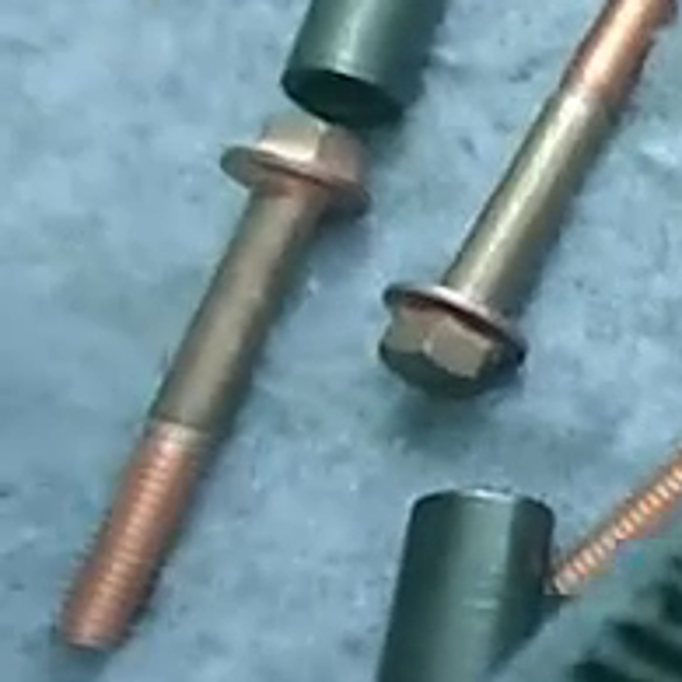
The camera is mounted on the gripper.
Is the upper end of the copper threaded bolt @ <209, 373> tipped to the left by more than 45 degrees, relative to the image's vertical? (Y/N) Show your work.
Ends: upper <328, 123>; lower <83, 649>
Result: N

